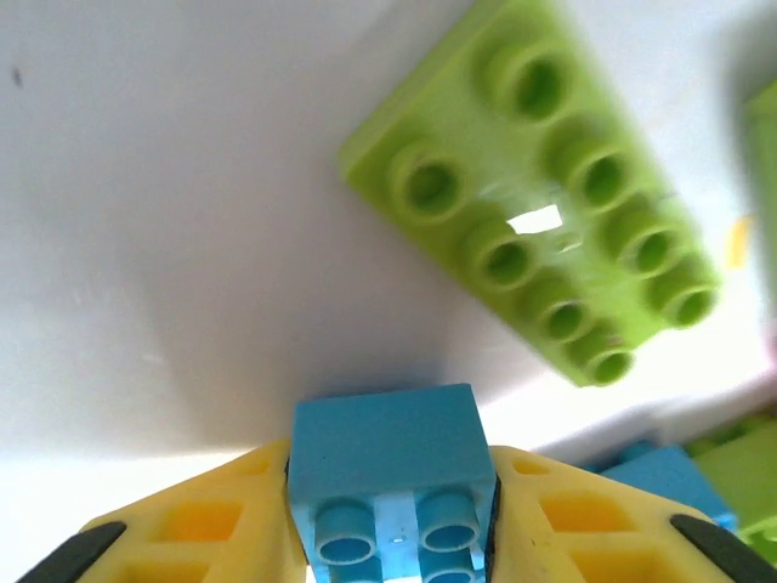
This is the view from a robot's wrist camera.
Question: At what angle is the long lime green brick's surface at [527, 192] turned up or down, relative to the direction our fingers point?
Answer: down by 7°

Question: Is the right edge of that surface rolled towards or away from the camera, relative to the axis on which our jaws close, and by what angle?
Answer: away by 11°

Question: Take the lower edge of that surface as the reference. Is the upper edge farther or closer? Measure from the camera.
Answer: closer

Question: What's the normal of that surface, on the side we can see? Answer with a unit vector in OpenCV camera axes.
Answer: x=0.18, y=0.53, z=-0.83

